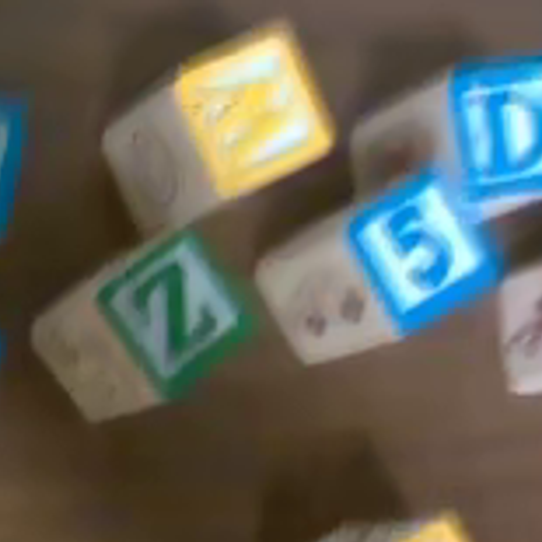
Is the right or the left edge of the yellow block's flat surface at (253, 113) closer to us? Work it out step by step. Normal (right, down, forward): x=0.57, y=-0.21, z=-0.80
Result: Left
